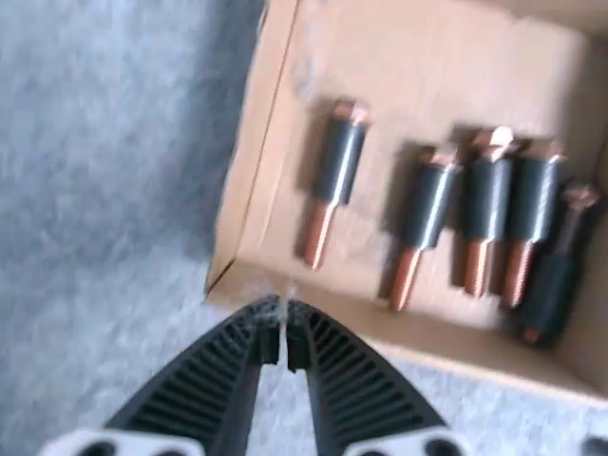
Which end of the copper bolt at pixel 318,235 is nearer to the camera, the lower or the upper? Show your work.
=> Ends: lower 310,268; upper 326,201
Axis, upper to lower (right, down, forward): (-0.22, 0.95, 0.22)
Result: Upper.
